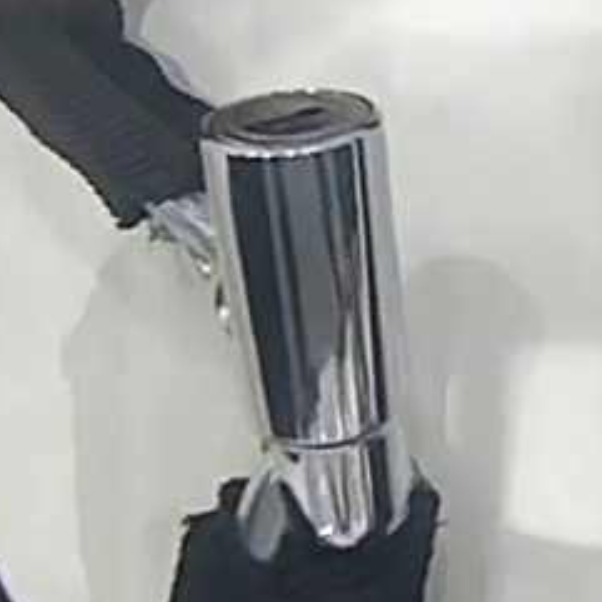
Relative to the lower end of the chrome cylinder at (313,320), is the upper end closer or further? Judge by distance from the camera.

Closer

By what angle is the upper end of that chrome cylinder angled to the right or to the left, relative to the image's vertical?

To the left by 7°

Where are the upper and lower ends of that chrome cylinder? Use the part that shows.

(286,91) and (340,547)

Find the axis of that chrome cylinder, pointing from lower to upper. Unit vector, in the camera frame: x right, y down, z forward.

(-0.11, -0.92, -0.38)

